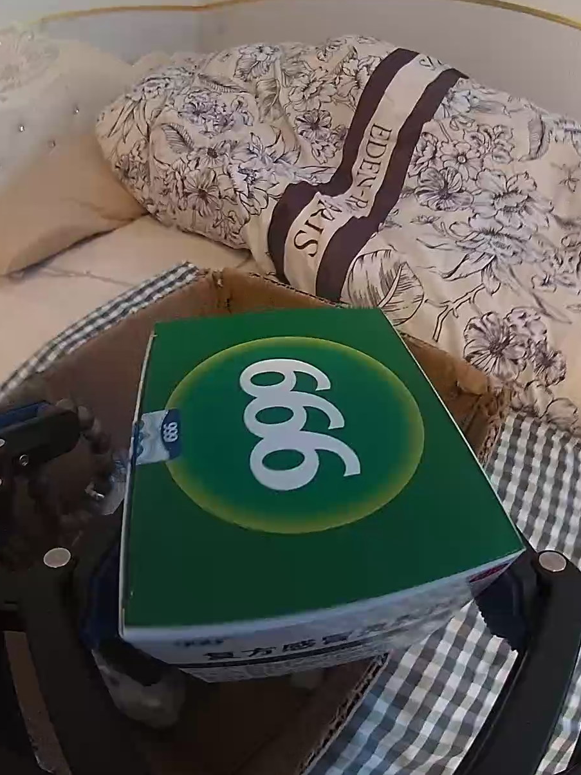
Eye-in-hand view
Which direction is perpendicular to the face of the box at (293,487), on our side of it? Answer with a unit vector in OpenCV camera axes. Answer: (-0.01, -0.70, -0.71)
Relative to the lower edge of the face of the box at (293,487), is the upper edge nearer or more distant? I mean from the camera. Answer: More distant.
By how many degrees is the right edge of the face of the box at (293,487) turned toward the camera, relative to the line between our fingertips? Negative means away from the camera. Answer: -1
